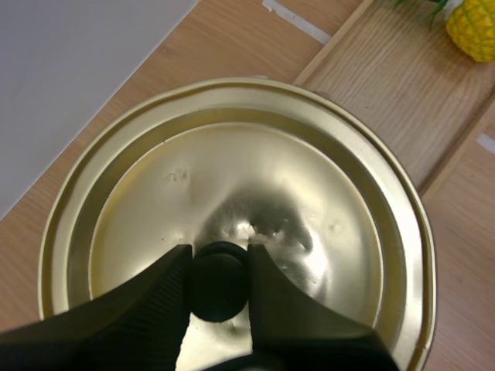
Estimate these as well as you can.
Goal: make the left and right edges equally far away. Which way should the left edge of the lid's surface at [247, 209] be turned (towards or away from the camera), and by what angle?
Turn it towards the camera by 6°.
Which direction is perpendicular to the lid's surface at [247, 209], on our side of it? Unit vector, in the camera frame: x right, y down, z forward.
[-0.11, -0.04, -0.99]
